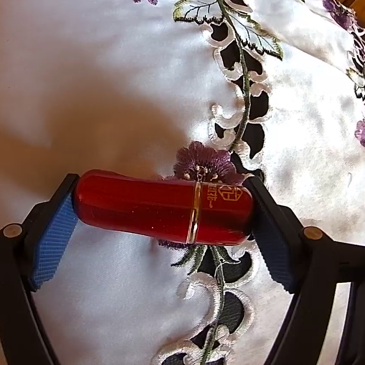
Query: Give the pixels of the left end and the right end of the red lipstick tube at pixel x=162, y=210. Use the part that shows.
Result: x=73, y=195 and x=252, y=217
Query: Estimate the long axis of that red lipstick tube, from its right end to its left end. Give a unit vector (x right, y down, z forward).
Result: (-0.99, -0.11, 0.00)
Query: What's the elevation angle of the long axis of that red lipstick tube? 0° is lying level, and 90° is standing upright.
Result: 18 degrees
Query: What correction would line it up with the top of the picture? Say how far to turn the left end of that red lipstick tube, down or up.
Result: turn it down by 7 degrees
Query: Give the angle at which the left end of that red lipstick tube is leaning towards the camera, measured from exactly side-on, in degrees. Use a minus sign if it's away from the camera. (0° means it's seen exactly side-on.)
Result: -4
